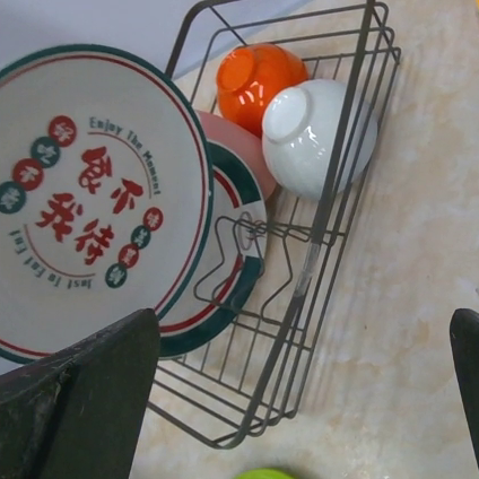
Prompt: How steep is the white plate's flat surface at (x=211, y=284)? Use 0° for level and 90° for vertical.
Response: 86°

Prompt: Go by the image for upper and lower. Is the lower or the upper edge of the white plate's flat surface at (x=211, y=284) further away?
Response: the lower edge

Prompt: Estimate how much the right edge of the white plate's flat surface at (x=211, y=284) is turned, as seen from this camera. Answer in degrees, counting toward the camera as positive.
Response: -44

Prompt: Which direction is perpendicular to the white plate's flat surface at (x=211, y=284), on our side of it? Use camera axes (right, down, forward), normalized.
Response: x=0.72, y=0.14, z=-0.68

